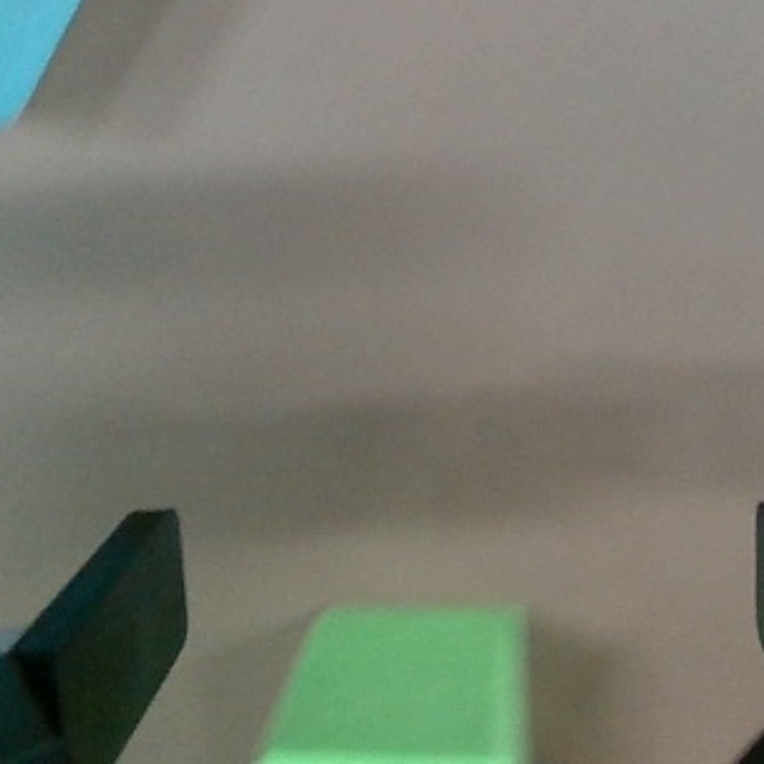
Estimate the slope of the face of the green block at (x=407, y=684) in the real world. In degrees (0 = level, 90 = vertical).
80°
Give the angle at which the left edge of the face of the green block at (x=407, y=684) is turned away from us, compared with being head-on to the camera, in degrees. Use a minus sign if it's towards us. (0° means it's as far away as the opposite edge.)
5
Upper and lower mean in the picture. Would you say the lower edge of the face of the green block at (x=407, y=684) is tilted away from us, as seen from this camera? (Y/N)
N
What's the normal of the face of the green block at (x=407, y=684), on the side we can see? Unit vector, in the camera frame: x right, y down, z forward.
x=-0.03, y=-0.98, z=-0.22
